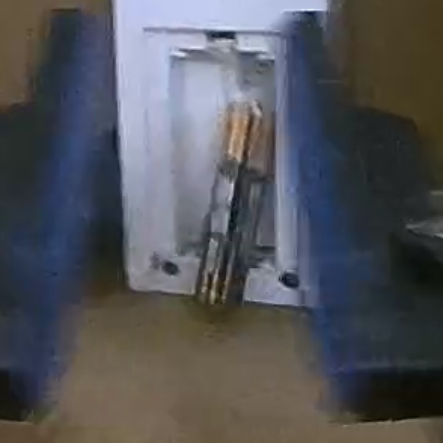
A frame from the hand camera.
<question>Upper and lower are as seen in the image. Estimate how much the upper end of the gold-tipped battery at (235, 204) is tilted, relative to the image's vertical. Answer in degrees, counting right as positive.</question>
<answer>10</answer>
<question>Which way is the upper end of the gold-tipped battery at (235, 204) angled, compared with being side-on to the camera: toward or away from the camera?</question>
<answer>toward the camera</answer>
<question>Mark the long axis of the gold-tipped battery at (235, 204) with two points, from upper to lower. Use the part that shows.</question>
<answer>(254, 98) and (216, 310)</answer>
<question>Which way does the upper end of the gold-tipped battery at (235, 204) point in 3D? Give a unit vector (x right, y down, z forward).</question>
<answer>x=0.15, y=-0.91, z=-0.38</answer>
